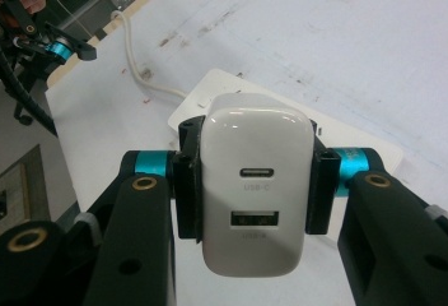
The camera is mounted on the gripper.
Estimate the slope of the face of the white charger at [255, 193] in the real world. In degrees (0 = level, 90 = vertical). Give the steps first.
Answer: Normal (right, down, forward): (-0.02, 0.24, -0.97)
Up: (-0.37, -0.44, -0.82)
Result: 46°.
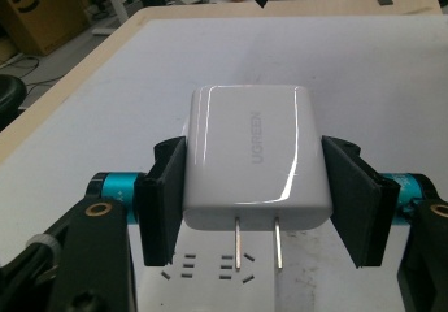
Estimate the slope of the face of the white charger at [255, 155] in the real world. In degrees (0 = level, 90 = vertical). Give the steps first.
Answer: Normal (right, down, forward): (-0.06, -0.50, -0.87)
Up: (-0.16, -0.66, -0.73)
Result: 13°.
